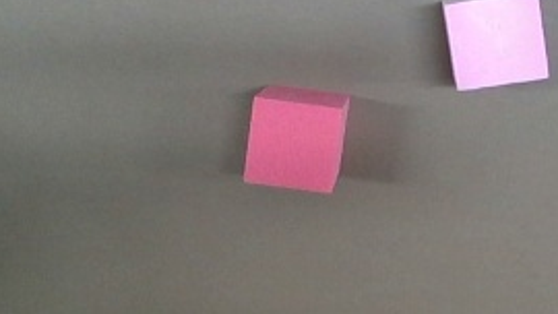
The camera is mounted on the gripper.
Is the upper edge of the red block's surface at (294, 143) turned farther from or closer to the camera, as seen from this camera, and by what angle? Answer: Closer by 14 deg.
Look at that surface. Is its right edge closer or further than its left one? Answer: Closer.
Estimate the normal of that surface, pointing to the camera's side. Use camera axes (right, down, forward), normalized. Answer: x=-0.17, y=0.25, z=-0.95
